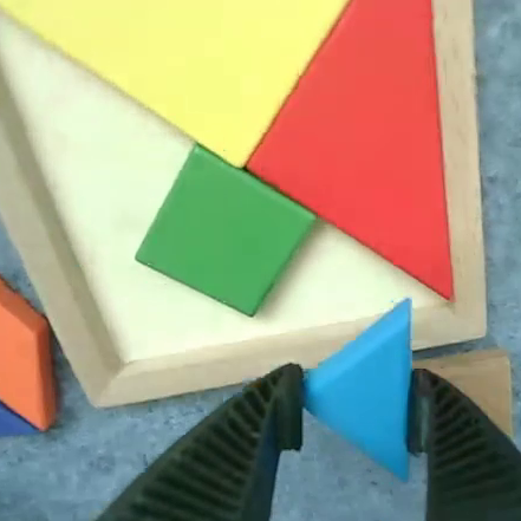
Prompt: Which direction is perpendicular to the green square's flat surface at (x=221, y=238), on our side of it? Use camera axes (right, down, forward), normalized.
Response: (-0.09, 0.41, -0.91)

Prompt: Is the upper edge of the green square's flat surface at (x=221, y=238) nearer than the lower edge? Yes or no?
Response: Yes

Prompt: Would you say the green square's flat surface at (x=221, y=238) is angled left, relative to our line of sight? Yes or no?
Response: Yes

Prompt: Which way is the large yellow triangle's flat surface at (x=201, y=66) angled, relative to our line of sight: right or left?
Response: Left

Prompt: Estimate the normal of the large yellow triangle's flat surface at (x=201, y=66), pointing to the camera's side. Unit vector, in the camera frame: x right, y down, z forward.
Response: (-0.08, 0.38, -0.92)

